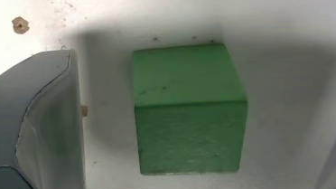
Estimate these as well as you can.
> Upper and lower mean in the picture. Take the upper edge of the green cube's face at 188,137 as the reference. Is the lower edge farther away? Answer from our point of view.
yes
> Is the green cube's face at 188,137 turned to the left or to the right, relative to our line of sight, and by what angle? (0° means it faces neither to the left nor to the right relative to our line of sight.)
8° to the right
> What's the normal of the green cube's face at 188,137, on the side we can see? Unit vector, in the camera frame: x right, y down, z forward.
(0.07, 0.58, -0.81)
